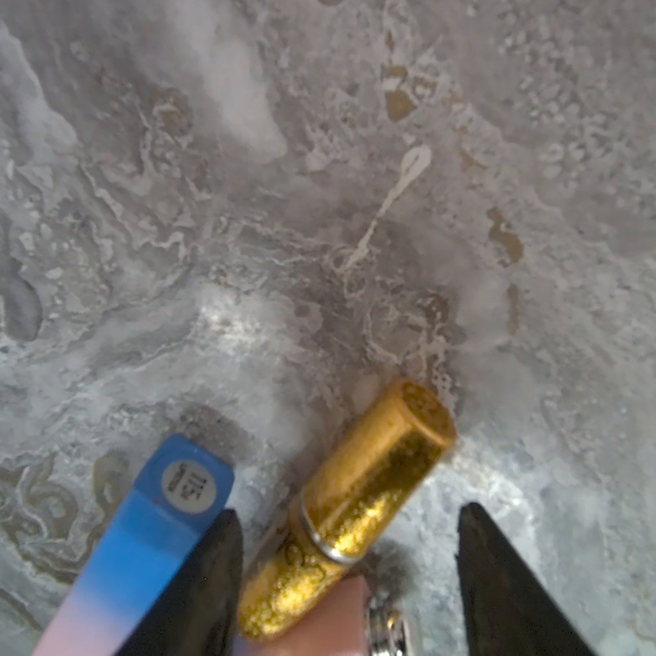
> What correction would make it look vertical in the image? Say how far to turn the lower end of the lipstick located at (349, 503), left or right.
turn it 38° right
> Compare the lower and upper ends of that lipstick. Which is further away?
lower
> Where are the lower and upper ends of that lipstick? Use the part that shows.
(245, 638) and (434, 393)
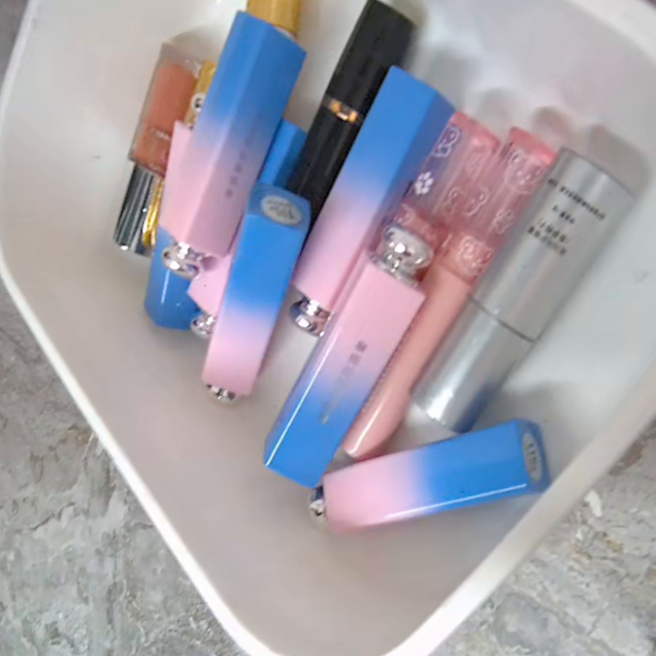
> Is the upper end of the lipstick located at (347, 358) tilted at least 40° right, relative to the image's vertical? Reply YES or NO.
NO
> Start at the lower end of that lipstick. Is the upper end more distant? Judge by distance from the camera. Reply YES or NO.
NO
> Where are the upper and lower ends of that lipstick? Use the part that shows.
(416, 236) and (282, 475)
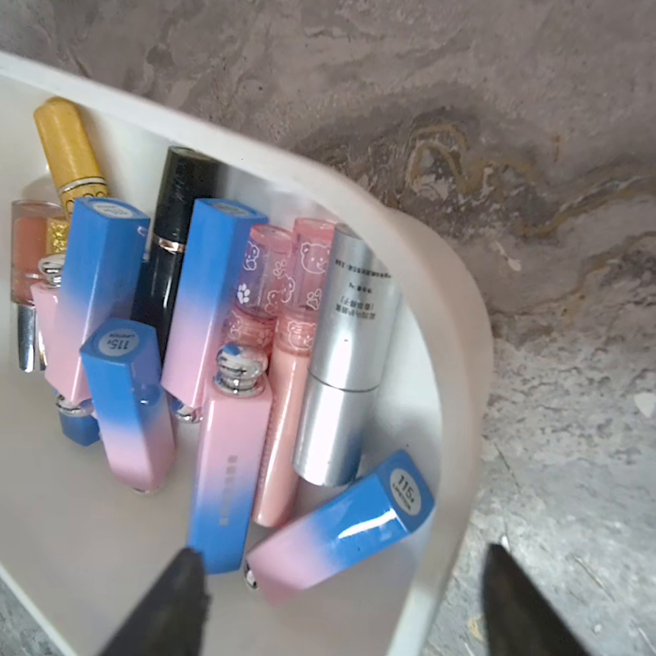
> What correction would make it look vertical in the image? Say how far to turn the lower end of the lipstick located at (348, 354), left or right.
turn it 10° right
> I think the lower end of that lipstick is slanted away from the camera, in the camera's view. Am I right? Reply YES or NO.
YES
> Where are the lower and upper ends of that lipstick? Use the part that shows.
(325, 486) and (370, 229)
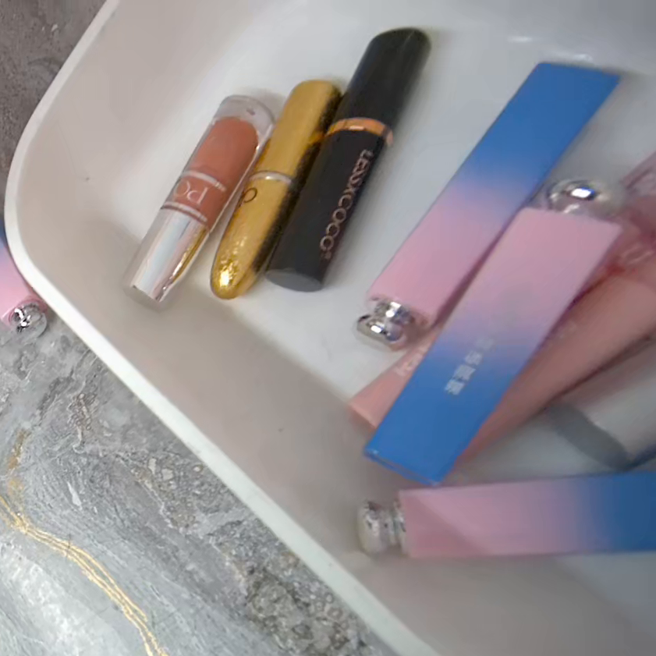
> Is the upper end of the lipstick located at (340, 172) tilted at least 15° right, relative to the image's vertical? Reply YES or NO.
YES
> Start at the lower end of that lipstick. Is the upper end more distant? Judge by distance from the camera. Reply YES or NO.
YES
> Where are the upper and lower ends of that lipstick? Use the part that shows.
(411, 28) and (284, 287)
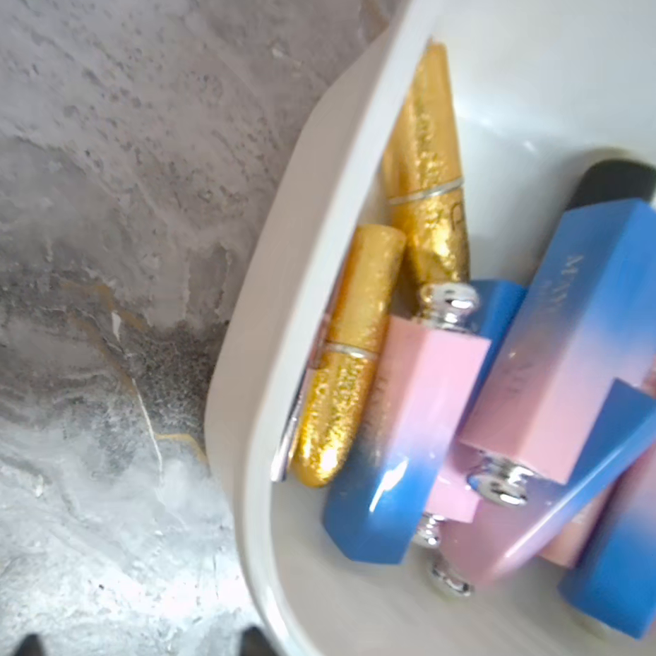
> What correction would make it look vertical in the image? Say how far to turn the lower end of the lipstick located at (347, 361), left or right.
turn it 16° right
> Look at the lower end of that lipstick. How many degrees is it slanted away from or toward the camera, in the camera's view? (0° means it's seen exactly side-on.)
0°
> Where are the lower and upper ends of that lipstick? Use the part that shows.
(310, 486) and (386, 226)
